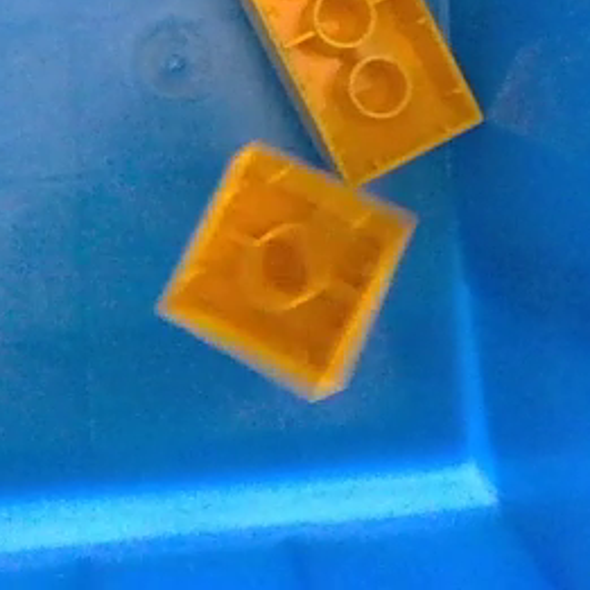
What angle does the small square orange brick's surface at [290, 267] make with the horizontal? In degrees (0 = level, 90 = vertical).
14°.
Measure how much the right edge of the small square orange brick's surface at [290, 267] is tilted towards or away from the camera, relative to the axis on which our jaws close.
Away from the camera by 1°.
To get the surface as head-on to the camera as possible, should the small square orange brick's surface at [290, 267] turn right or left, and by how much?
Turn it left by 1°.
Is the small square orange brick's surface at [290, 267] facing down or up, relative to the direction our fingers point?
Up.
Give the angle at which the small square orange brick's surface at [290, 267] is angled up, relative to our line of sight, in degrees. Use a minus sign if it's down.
4
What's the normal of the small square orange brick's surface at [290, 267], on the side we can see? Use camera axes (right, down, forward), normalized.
(0.03, -0.04, -1.00)
